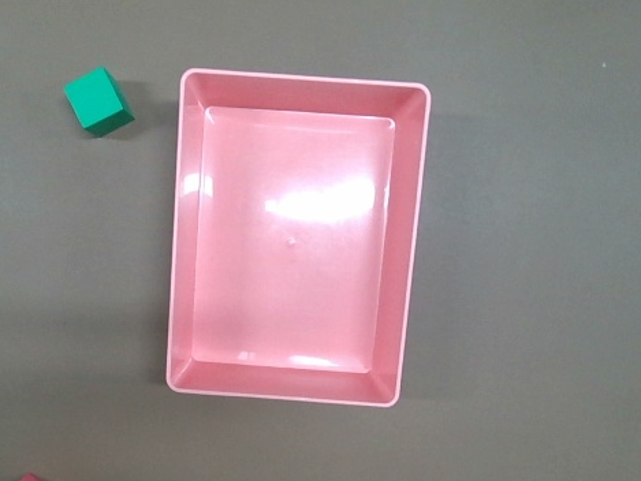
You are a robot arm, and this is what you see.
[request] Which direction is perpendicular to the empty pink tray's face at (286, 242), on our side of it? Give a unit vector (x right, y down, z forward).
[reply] x=0.08, y=0.01, z=-1.00
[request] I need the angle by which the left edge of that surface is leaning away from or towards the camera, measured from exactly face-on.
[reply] 1 degree towards
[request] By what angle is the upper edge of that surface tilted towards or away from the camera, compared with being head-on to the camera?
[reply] 1 degree towards
